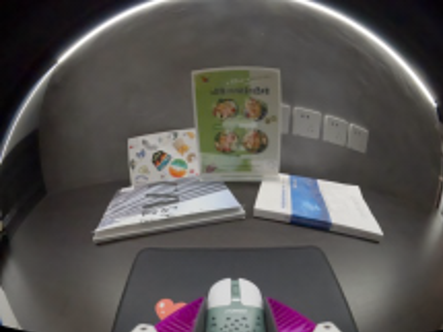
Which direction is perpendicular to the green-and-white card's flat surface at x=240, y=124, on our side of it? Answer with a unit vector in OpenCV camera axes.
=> (-0.10, 0.27, -0.96)
